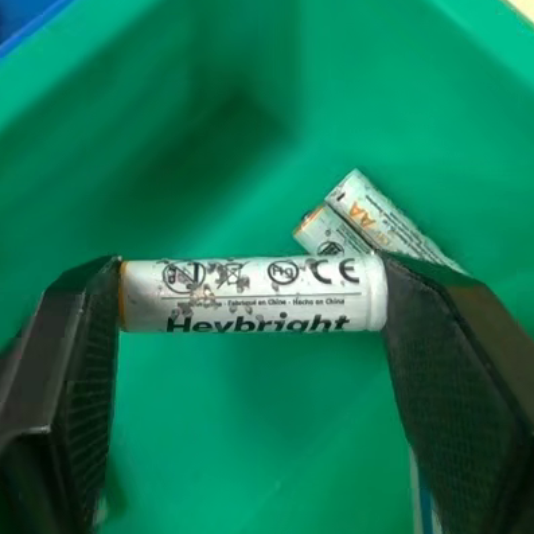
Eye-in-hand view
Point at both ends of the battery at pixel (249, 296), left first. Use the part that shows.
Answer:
(119, 298) and (387, 294)
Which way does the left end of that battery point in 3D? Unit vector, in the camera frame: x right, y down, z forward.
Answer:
[-0.99, 0.02, -0.12]
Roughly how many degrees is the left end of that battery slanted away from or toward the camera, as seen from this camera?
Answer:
5° toward the camera
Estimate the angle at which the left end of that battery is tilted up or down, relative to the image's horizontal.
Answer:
1° down
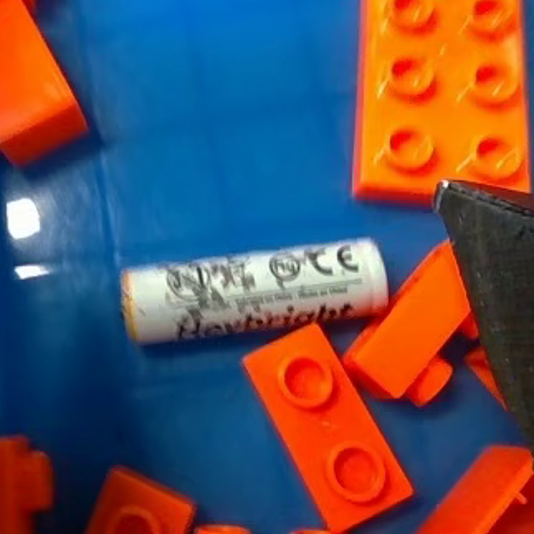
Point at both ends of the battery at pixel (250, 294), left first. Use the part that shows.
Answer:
(123, 314) and (385, 271)
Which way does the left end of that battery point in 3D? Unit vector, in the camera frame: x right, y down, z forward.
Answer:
[-0.97, 0.18, -0.15]
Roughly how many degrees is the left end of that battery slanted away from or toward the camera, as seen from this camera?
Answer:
7° toward the camera
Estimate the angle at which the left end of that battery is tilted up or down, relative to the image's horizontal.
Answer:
9° down
